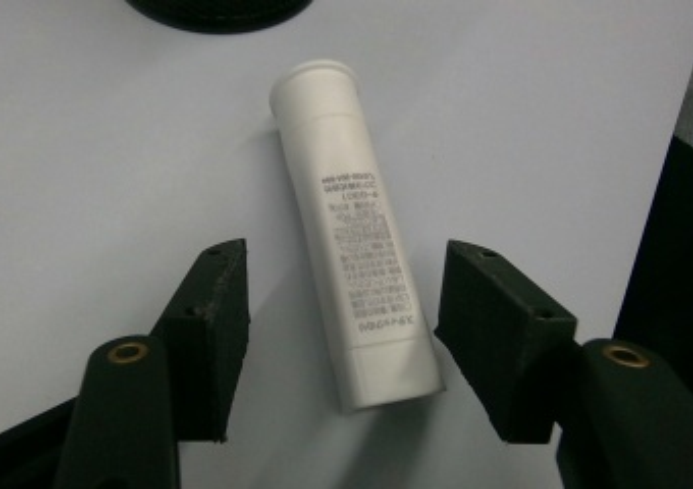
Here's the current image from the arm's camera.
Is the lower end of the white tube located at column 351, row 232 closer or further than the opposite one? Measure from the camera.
closer

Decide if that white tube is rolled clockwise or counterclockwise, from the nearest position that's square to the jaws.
counterclockwise

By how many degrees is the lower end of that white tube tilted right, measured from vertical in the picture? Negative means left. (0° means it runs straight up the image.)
15

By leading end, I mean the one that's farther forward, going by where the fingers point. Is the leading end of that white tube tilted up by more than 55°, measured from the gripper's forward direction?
no

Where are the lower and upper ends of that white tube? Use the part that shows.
column 395, row 401 and column 307, row 63

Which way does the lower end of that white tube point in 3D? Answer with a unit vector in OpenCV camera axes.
x=0.22, y=0.89, z=-0.39

